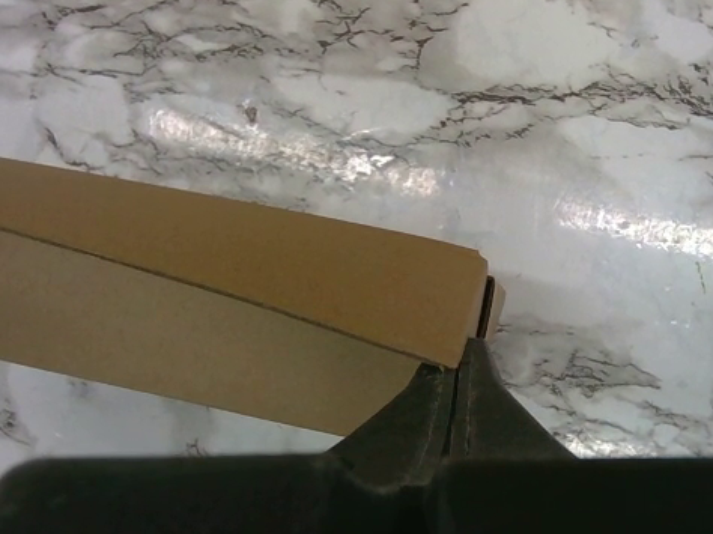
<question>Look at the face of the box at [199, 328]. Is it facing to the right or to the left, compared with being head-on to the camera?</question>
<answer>to the left</answer>
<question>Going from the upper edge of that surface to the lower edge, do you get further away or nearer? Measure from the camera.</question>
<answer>further away</answer>
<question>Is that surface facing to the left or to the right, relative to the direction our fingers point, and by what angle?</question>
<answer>8 deg to the left</answer>
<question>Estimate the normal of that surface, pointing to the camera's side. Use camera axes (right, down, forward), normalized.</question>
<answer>(-0.31, 0.16, -0.94)</answer>
